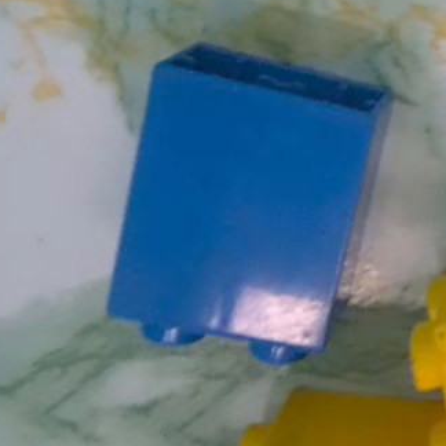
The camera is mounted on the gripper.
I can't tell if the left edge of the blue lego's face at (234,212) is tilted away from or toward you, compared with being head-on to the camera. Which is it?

Away from me

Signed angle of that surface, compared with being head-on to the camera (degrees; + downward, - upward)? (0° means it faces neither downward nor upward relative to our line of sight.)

20

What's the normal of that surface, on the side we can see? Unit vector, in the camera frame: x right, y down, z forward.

(-0.30, 0.34, -0.89)

